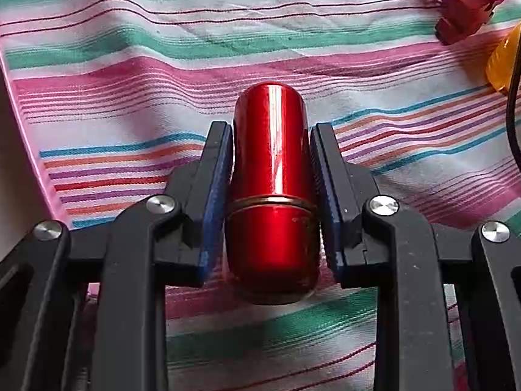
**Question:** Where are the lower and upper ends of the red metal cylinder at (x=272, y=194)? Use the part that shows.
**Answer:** (x=273, y=303) and (x=272, y=83)

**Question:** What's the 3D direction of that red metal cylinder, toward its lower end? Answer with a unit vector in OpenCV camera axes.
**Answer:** (-0.01, 0.94, -0.35)

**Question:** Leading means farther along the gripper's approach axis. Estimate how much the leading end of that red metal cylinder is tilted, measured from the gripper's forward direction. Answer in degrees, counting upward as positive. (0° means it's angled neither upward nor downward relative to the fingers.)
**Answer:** 29

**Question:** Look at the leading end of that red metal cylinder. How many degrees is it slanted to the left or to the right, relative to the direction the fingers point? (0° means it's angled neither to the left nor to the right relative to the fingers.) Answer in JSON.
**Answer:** {"direction": "none", "degrees": 0}

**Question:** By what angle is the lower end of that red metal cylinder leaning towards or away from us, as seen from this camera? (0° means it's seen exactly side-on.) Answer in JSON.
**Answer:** {"direction": "towards", "degrees": 23}

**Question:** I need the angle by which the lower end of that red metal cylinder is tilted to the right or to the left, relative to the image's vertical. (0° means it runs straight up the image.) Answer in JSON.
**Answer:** {"direction": "none", "degrees": 0}

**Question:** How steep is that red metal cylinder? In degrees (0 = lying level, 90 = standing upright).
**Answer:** 4°

